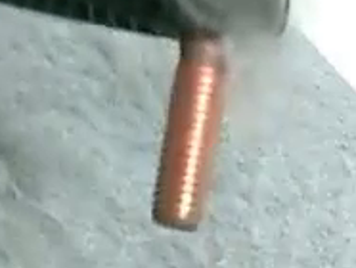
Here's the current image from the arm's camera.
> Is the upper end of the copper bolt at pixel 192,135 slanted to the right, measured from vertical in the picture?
Yes.
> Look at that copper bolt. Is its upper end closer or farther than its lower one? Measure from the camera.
Farther.
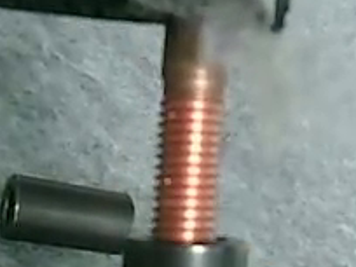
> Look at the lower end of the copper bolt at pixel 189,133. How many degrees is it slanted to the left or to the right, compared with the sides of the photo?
3 degrees left.
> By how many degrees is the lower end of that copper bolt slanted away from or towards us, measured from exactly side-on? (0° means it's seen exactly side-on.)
3 degrees away.
